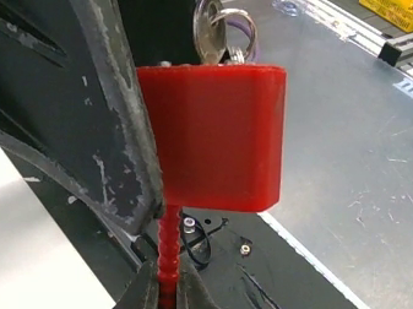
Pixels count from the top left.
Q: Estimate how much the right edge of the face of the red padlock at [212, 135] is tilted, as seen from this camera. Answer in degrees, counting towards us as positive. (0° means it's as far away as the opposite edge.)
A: 18
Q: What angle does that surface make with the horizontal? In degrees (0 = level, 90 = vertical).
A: 63°.
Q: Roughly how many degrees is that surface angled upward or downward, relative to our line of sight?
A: 5° down.
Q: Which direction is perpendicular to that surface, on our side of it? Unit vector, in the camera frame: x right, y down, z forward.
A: [-0.31, 0.12, -0.94]
